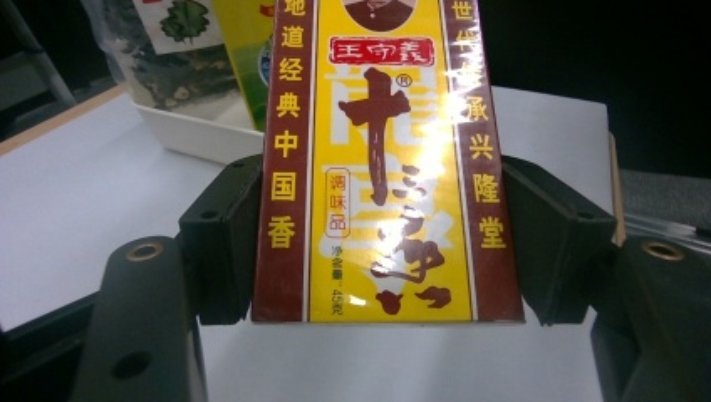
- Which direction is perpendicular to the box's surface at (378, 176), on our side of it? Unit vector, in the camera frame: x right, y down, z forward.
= [0.04, -0.32, -0.95]
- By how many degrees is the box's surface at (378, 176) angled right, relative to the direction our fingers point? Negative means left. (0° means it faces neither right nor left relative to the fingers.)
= 3
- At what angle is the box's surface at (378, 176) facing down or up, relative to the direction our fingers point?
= up by 36°
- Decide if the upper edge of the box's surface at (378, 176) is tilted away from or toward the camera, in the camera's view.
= away from the camera
